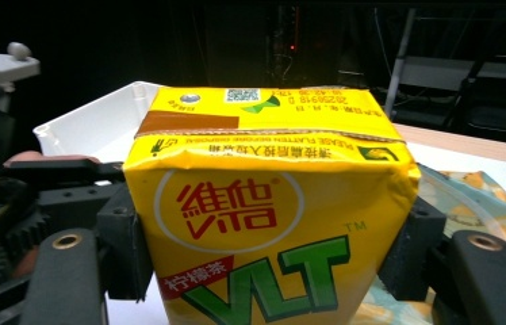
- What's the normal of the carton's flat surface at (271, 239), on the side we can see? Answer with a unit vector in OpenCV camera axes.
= (0.03, 0.53, -0.85)
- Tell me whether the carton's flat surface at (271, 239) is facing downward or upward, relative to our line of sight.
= down
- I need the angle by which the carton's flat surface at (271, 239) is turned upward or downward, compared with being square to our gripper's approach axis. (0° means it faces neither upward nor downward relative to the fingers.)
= 14 degrees down
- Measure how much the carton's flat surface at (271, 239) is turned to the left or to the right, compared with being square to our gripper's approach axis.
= 2 degrees left
